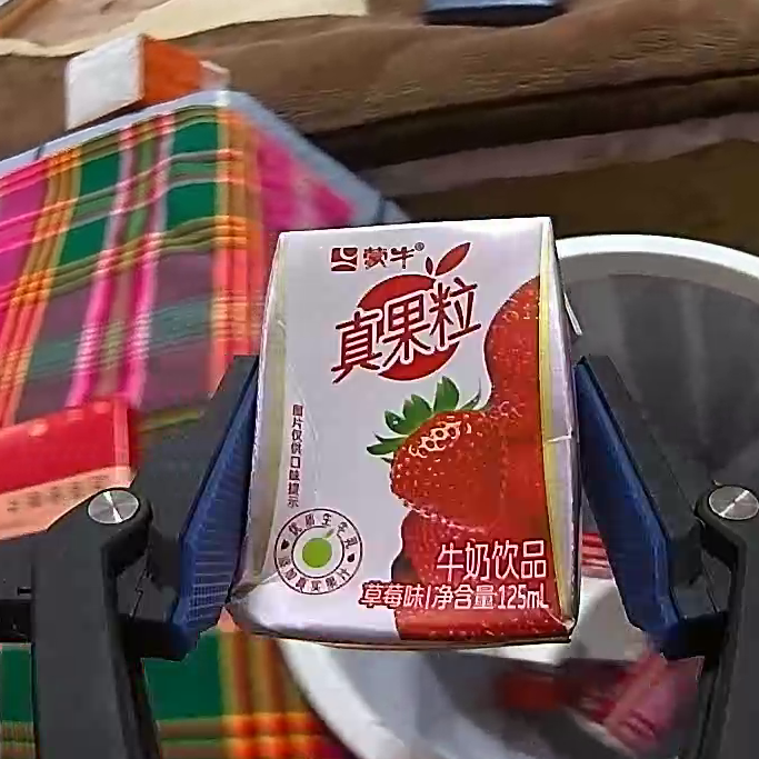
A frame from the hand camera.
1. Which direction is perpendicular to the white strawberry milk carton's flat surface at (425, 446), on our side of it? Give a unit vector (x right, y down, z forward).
[-0.18, -0.41, -0.90]
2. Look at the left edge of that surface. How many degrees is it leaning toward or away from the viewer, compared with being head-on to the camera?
8 deg away
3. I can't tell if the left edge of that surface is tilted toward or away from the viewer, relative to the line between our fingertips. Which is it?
away
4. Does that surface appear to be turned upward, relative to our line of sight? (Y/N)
Y
